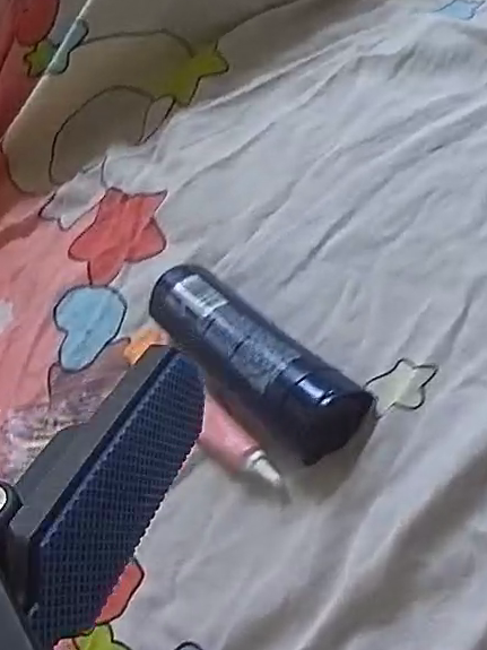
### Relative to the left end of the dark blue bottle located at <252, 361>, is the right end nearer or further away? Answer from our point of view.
nearer

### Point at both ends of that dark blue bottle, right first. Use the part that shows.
<346, 444> and <163, 274>

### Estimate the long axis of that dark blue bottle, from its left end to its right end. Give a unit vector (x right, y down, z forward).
x=0.55, y=0.49, z=-0.67

